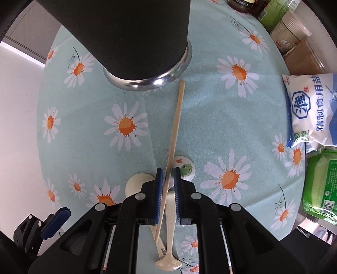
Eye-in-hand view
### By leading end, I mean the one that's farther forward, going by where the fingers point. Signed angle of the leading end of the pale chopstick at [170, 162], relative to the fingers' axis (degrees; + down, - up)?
-73

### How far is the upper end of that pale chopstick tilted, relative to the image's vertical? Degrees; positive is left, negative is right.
-9

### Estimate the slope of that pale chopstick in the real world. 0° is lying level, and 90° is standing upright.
3 deg

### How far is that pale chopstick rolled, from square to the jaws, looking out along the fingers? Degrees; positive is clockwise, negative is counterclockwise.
9

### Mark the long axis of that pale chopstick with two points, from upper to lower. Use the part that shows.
[182, 80] and [156, 242]

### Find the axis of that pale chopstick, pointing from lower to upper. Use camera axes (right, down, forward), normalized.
x=0.16, y=-0.99, z=0.06

